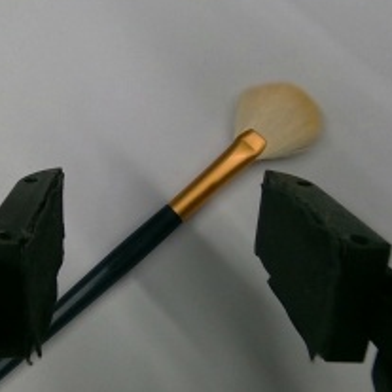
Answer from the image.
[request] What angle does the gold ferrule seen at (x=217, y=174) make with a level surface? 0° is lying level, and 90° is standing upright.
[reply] 6°
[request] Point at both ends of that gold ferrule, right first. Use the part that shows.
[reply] (x=259, y=134) and (x=176, y=213)
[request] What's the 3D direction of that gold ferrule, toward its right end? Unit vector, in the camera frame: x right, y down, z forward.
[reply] [0.72, -0.69, 0.02]
